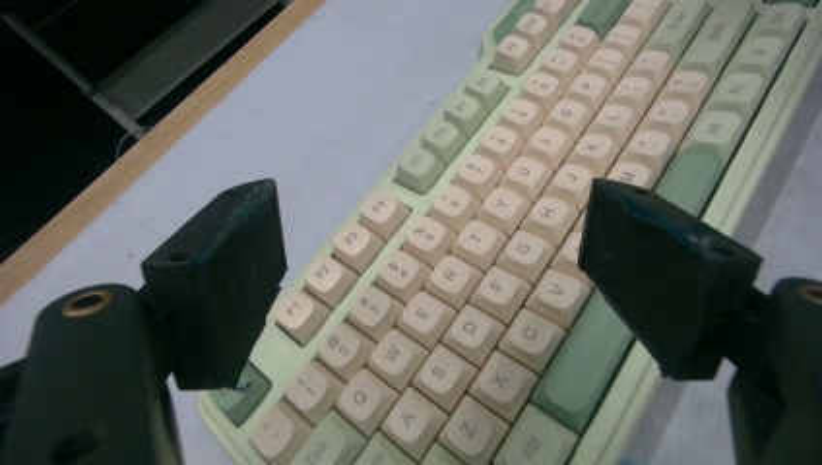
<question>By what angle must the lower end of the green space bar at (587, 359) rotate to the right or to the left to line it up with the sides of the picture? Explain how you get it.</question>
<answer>Ends: lower (556, 418); upper (618, 301)
Result: turn it right by 28°</answer>
